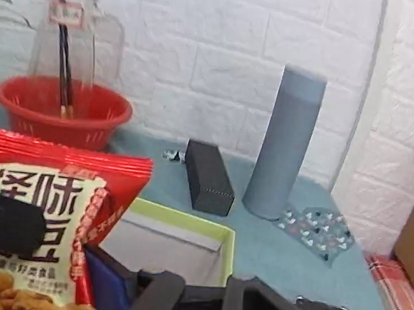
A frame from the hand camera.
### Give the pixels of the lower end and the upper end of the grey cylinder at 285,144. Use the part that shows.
258,216 and 307,71

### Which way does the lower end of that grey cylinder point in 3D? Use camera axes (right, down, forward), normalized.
(-0.28, 0.89, 0.35)

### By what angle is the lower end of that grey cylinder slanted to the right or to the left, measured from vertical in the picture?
18 deg to the left

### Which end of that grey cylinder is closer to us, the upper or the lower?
the upper end

